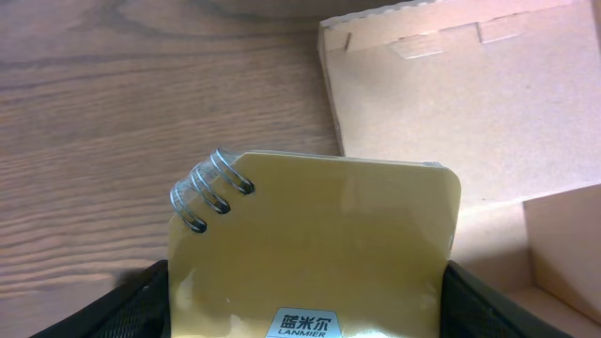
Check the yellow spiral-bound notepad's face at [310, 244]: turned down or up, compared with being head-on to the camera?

down

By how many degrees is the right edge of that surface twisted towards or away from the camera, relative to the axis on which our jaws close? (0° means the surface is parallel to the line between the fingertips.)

1 degree away

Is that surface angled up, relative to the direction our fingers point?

yes

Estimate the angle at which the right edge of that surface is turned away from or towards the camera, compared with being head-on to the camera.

3 degrees away

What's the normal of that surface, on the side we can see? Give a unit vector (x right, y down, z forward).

(0.01, 0.10, -0.99)

